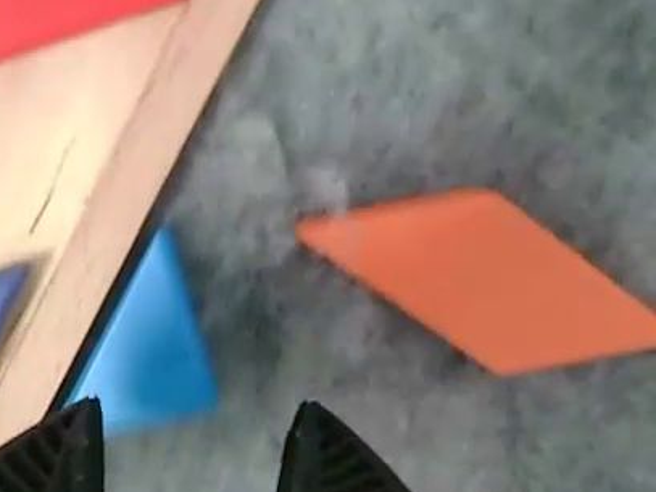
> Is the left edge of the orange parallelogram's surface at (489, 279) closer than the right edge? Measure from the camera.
yes
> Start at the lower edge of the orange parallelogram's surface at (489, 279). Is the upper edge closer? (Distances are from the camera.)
yes
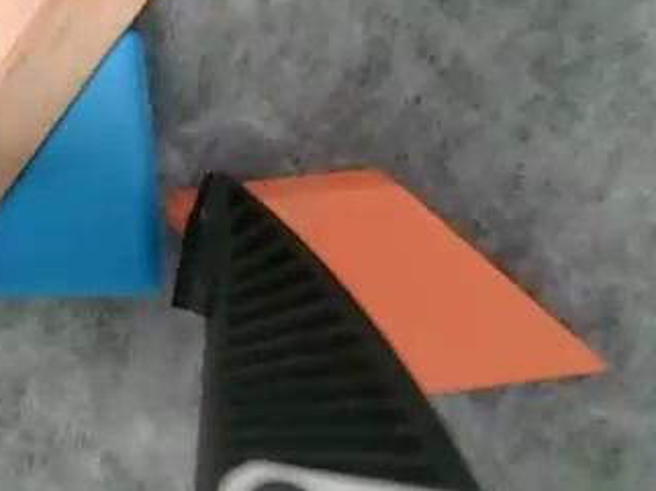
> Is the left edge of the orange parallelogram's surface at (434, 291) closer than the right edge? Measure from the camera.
yes
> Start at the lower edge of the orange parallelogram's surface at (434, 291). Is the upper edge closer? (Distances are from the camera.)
yes
